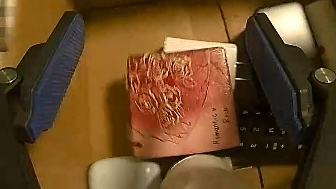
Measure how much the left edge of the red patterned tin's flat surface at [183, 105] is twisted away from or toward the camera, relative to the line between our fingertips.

away by 6°

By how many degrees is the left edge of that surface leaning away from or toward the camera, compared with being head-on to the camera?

away by 1°

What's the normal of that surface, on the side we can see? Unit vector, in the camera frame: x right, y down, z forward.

[-0.07, -0.03, -1.00]

